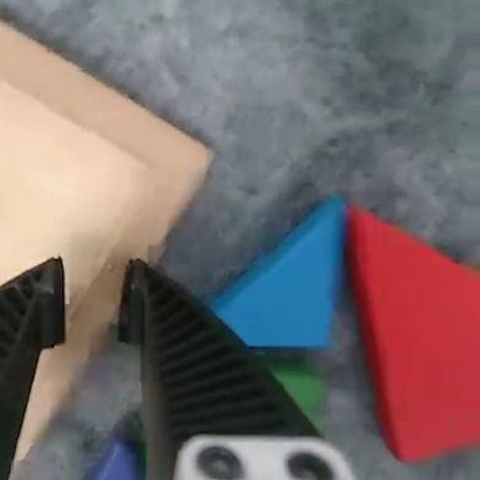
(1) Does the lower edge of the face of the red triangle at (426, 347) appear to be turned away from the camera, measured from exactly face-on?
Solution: Yep.
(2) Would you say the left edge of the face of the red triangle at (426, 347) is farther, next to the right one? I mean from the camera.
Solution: Nope.
